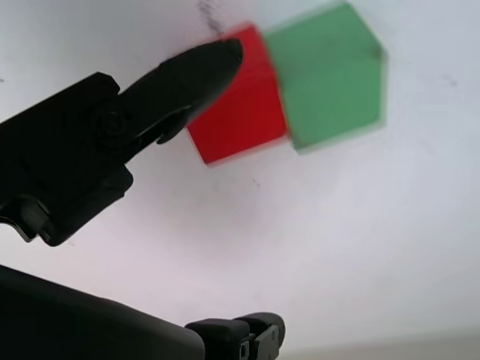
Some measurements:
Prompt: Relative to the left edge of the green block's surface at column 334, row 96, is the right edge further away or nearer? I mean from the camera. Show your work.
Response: Normal (right, down, forward): x=0.17, y=0.72, z=-0.68
Result: further away

